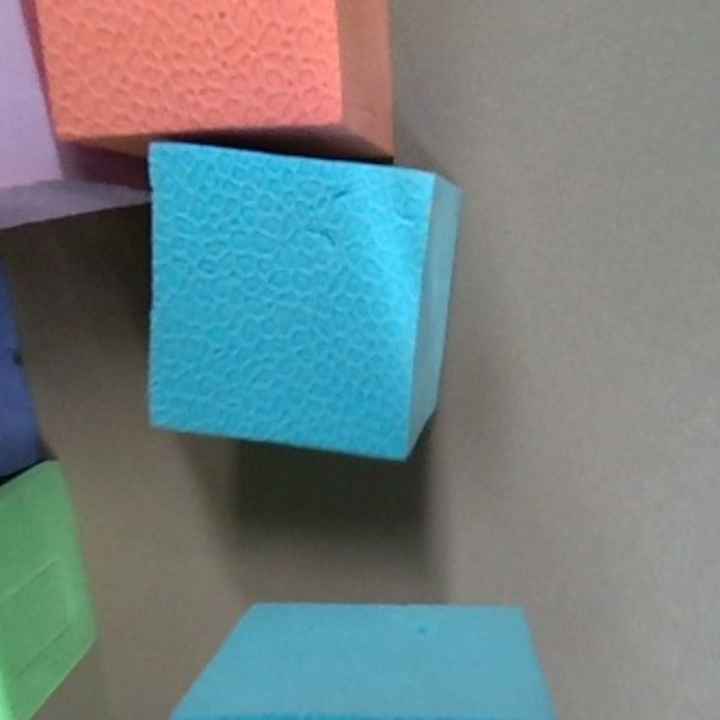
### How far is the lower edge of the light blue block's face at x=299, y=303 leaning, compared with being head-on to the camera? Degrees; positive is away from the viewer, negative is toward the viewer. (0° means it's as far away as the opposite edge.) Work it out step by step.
Normal (right, down, forward): [-0.19, 0.13, -0.97]
Result: 4

